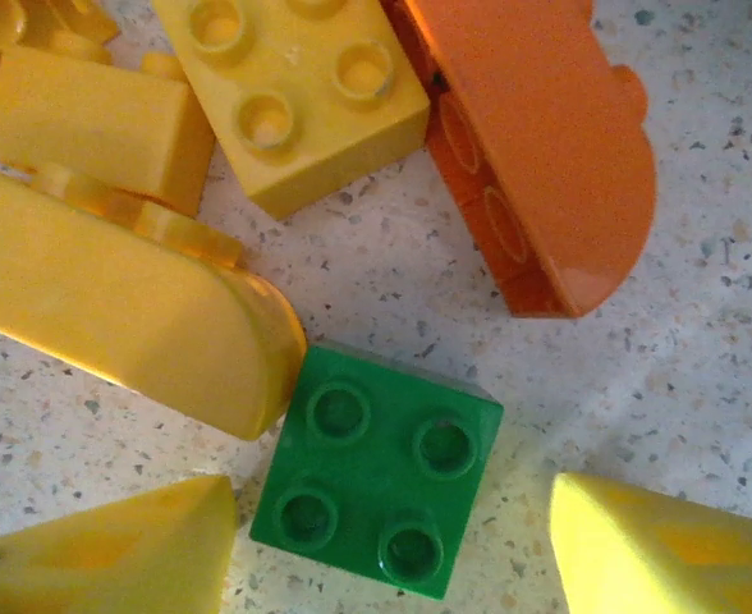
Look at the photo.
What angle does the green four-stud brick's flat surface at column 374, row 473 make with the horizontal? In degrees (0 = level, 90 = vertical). 3°
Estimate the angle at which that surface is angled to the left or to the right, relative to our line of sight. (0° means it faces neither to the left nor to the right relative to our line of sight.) 1° to the left
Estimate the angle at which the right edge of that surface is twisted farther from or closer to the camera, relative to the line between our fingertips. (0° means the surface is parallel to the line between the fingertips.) 1° farther from the camera
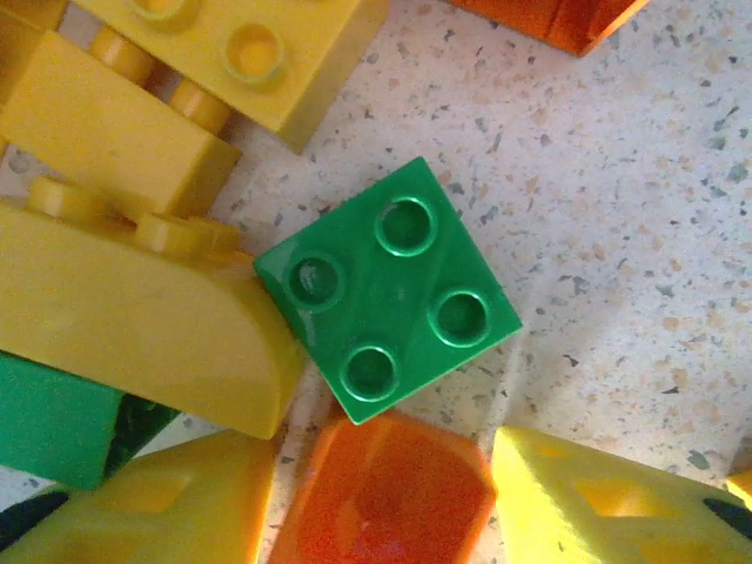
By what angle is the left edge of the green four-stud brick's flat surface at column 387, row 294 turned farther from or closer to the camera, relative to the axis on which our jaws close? 1° farther from the camera
